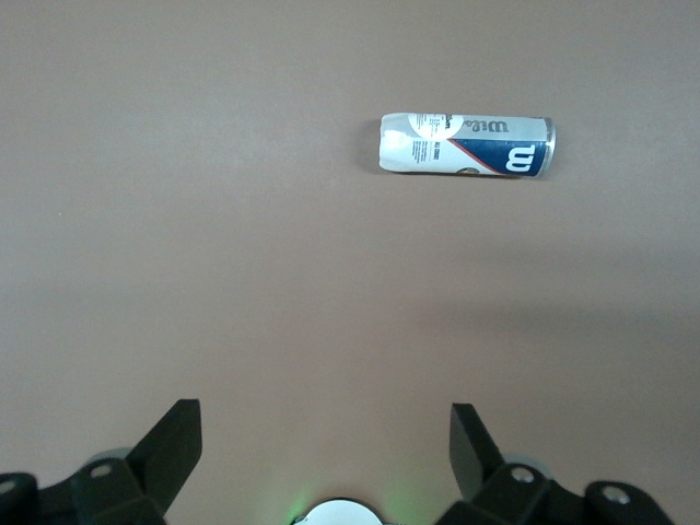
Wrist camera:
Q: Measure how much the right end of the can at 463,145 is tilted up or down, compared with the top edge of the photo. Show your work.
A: Ends: right 554,149; left 380,142
Result: Down by 2 deg.
